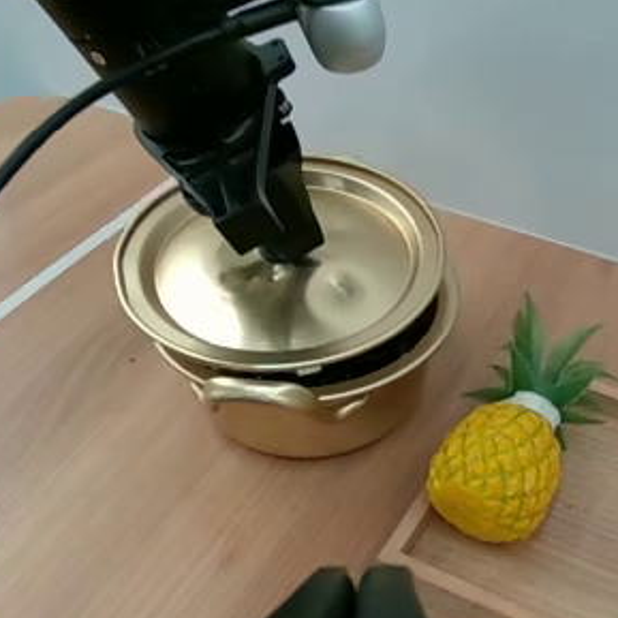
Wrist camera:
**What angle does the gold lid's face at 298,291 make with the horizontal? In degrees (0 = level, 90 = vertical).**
5 degrees

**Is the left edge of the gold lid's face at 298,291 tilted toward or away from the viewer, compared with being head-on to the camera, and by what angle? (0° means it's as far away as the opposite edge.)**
6 degrees away from the viewer

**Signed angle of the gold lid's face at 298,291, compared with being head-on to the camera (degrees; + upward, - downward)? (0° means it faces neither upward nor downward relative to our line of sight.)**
46

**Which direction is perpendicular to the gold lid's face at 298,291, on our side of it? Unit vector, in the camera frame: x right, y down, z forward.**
(-0.07, -0.71, -0.71)

